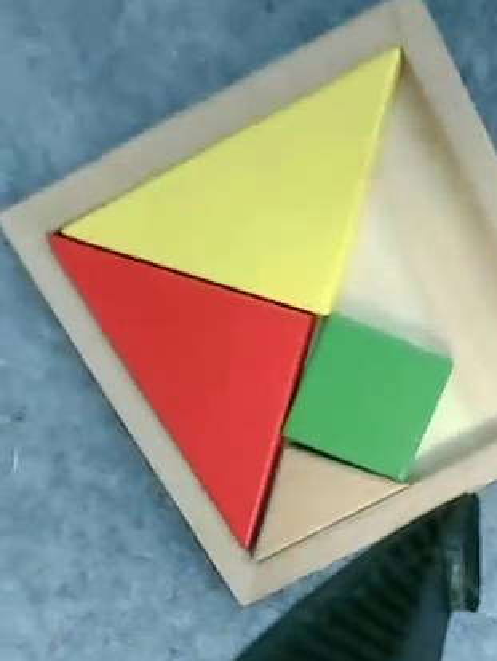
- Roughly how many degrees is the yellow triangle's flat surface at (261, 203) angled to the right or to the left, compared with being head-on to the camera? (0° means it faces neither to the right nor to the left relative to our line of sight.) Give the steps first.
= Normal (right, down, forward): [-0.32, 0.09, -0.94]
Result: 17 degrees to the left
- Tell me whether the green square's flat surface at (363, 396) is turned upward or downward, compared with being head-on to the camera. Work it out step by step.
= Normal (right, down, forward): [-0.30, 0.10, -0.95]
Result: downward
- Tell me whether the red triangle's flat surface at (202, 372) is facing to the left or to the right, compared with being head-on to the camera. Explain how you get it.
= Normal (right, down, forward): [-0.32, 0.11, -0.94]
Result: to the left
